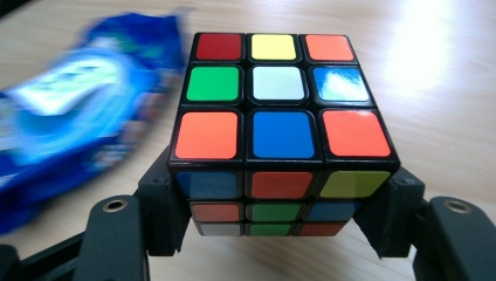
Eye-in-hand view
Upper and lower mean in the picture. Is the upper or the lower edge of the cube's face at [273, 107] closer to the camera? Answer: the lower edge
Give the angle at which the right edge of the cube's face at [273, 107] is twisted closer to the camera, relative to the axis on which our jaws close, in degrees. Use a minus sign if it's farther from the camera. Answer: 0
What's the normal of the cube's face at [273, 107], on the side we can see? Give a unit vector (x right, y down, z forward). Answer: x=0.00, y=-0.53, z=-0.85
